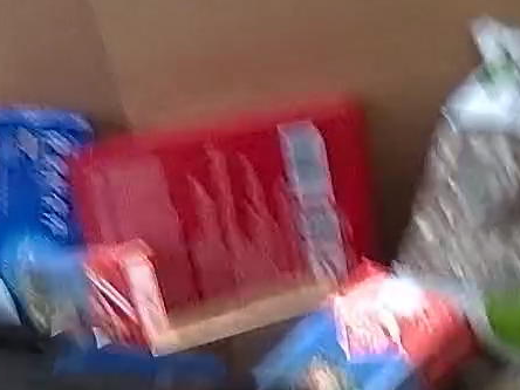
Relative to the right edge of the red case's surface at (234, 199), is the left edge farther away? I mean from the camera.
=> Yep.
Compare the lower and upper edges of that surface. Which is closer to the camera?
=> Upper.
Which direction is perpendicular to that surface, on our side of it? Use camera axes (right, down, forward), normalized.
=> x=-0.31, y=0.19, z=-0.93
